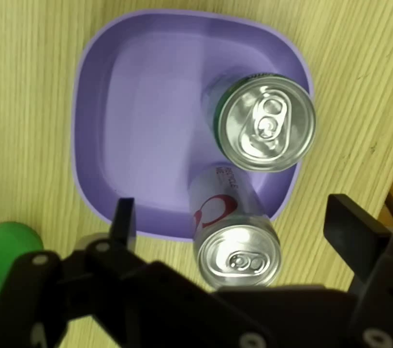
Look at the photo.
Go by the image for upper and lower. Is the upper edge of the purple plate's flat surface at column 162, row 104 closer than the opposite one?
Yes

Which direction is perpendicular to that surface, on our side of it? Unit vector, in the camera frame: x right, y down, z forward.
x=0.05, y=0.35, z=-0.94

